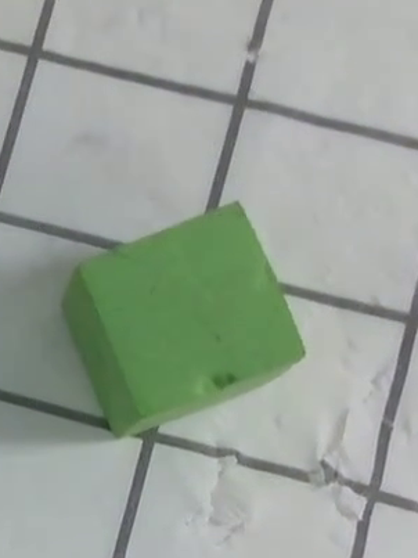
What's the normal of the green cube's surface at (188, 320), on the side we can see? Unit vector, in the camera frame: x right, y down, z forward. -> (0.22, -0.25, -0.94)
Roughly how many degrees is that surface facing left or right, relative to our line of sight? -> 12° right
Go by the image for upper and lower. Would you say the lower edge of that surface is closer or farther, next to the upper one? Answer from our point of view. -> Closer
